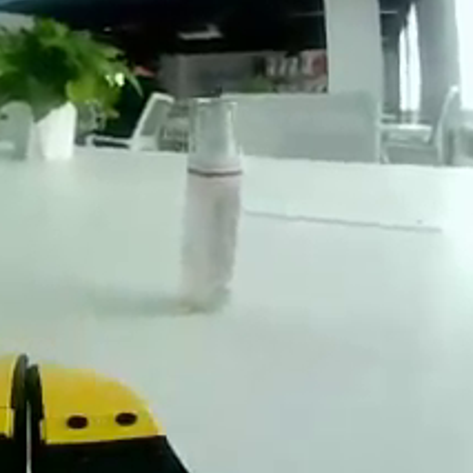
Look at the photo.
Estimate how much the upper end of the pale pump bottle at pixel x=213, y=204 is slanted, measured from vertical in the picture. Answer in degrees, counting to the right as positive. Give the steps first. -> Ends: upper x=212, y=98; lower x=207, y=310
Result: 1
